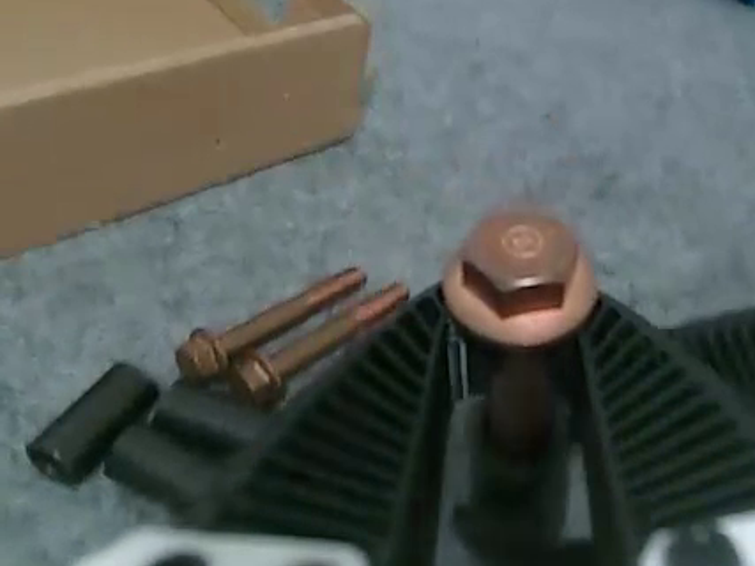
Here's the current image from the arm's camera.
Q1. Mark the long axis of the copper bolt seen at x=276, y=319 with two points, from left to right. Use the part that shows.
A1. x=179, y=369 and x=364, y=274

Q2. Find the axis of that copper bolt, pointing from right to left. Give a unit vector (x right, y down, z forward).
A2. x=-0.69, y=0.37, z=-0.62

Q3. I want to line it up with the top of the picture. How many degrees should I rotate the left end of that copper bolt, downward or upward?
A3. turn it 27° up

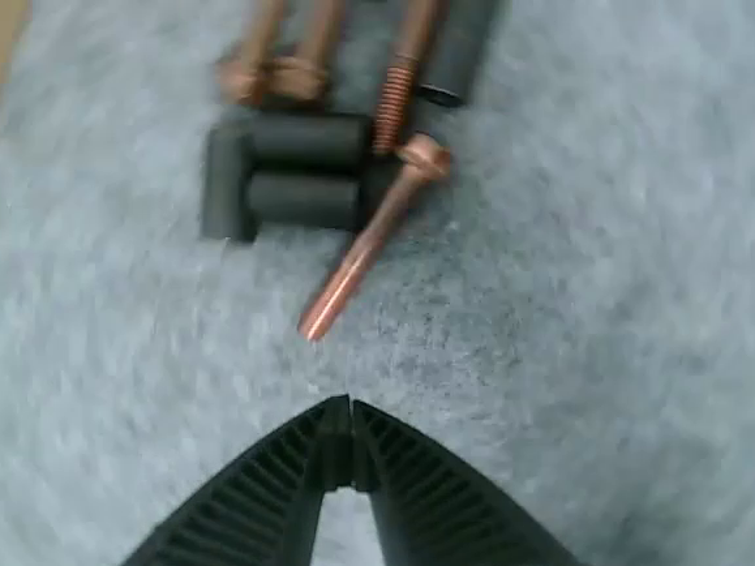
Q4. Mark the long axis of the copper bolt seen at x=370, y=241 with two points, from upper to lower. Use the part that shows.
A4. x=436, y=141 and x=306, y=338

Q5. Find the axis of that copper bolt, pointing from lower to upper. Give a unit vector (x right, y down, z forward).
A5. x=0.55, y=-0.80, z=-0.24

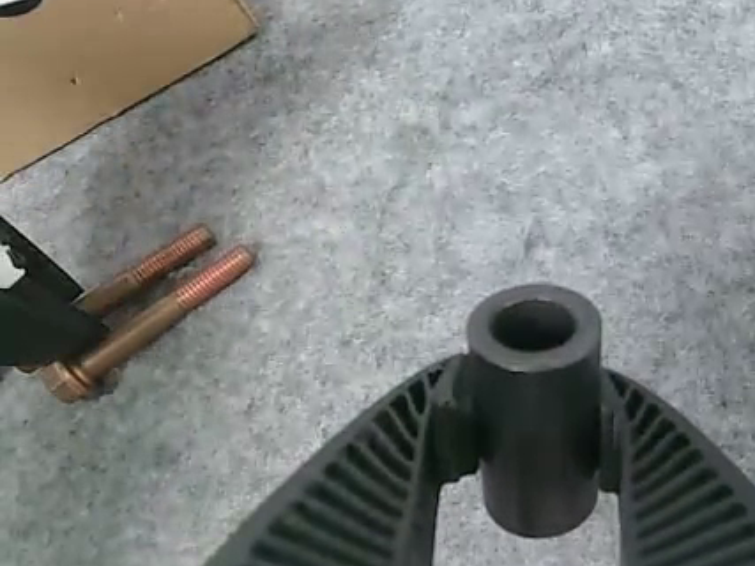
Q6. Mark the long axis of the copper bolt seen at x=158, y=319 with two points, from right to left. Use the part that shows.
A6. x=252, y=252 and x=55, y=394

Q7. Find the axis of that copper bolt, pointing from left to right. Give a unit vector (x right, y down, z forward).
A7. x=0.78, y=-0.62, z=0.03

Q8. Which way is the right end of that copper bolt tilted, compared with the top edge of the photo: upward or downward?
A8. up

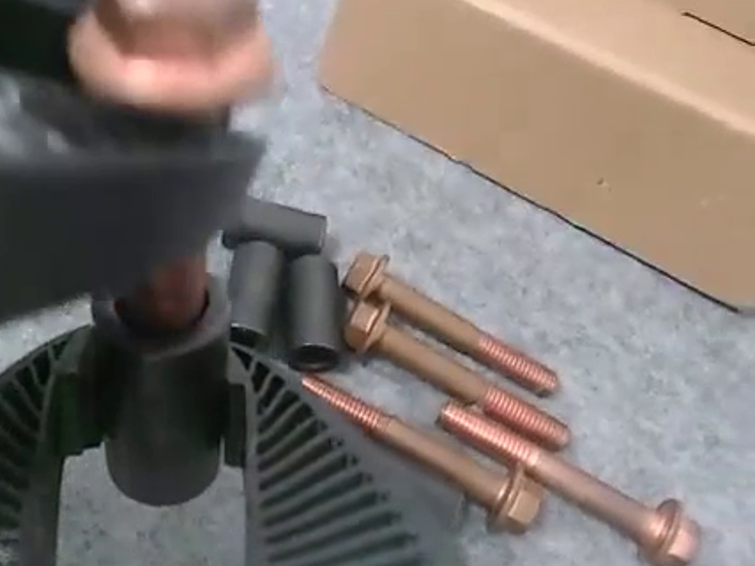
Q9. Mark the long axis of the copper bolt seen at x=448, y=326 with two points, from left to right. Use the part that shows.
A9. x=350, y=268 and x=556, y=390

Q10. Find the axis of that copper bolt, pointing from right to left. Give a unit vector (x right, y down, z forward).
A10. x=-0.85, y=-0.51, z=-0.12

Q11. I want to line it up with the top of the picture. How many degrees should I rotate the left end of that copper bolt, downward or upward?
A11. turn it 31° down

